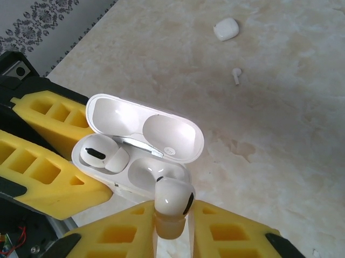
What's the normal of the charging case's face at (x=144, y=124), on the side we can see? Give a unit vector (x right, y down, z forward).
[-0.30, 0.27, -0.92]
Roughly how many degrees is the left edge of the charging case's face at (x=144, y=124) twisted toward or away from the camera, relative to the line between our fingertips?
Away from the camera by 17 deg
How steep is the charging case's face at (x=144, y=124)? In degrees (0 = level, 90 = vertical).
38 deg
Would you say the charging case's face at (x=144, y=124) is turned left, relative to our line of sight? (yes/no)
Yes
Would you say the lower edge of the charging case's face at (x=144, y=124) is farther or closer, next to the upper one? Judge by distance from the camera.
Farther
